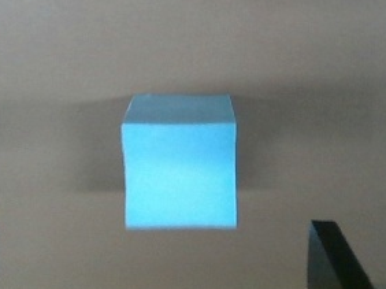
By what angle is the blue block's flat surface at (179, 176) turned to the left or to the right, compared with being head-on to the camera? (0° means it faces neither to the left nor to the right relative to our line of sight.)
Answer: left by 1 degree
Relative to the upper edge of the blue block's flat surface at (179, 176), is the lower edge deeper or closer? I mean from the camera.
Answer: deeper
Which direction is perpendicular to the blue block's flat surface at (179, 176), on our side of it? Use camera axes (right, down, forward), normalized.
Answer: (0.01, 0.35, -0.94)
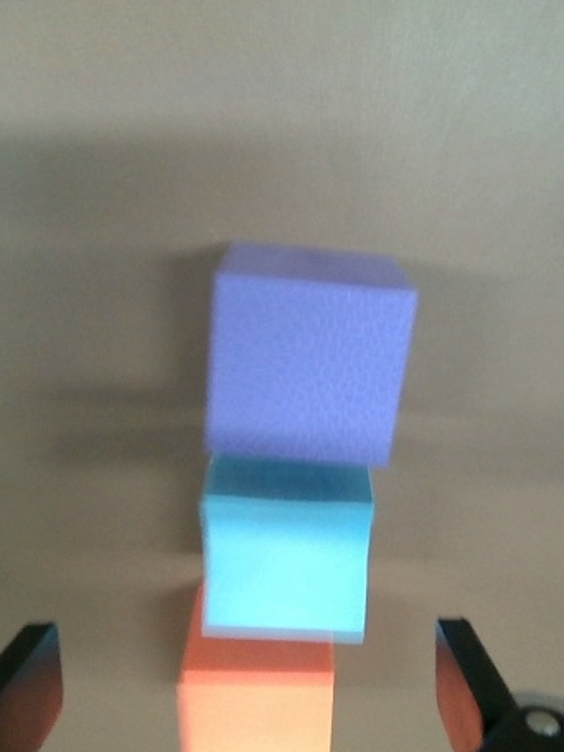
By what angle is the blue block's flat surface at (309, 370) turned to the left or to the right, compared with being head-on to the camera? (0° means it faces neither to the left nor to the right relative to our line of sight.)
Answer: 0 degrees
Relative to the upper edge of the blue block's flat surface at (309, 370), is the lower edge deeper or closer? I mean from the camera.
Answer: deeper
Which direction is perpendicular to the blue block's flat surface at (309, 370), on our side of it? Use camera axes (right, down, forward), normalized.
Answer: (-0.04, 0.32, -0.95)
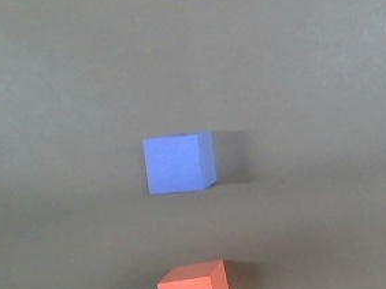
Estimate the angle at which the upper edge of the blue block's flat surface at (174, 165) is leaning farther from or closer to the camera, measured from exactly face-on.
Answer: closer by 7 degrees
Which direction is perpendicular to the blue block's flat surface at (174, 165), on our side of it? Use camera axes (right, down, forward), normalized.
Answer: (-0.32, 0.07, -0.95)
